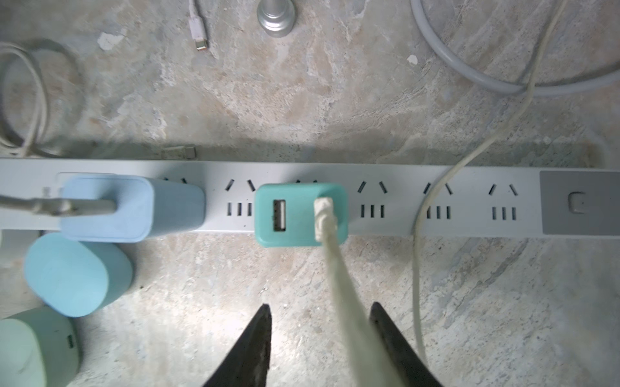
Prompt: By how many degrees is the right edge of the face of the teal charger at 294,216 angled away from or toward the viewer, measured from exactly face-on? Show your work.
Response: Normal (right, down, forward): [-0.02, -0.07, -1.00]
Result: toward by 5°

